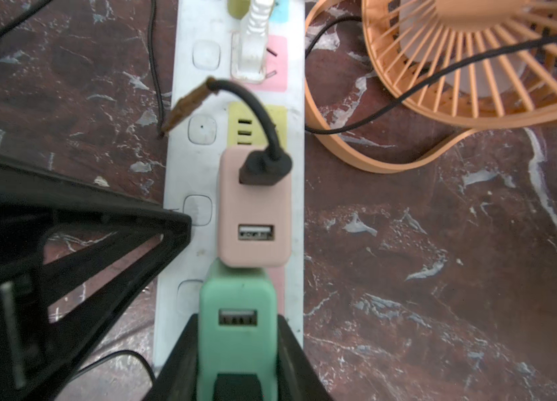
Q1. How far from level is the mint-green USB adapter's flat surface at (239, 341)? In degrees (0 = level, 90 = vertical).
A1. 5°

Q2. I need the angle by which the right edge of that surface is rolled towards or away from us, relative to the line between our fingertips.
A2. 2° away

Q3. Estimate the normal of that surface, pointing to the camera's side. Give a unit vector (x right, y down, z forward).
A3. x=0.21, y=-0.10, z=-0.97

